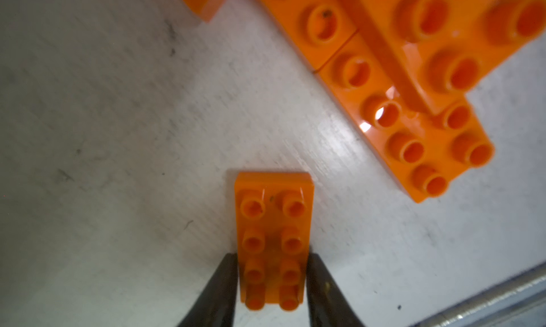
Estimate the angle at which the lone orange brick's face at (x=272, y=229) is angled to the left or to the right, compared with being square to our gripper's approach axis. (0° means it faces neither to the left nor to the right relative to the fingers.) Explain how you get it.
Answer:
Normal (right, down, forward): x=0.02, y=0.37, z=-0.93
Fingers: x=-0.01, y=-0.49, z=0.87
Result: 0°
